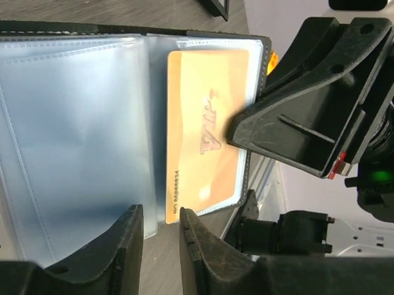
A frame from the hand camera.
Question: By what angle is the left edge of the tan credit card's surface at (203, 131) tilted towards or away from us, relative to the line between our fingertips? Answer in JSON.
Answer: {"direction": "towards", "degrees": 35}

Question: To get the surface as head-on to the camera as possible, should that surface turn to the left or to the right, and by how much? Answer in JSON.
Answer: {"turn": "left", "degrees": 44}

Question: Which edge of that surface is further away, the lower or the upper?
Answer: Lower

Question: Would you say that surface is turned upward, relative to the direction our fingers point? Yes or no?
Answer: Yes

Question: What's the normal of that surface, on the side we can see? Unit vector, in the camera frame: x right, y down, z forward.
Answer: x=0.66, y=0.27, z=-0.70

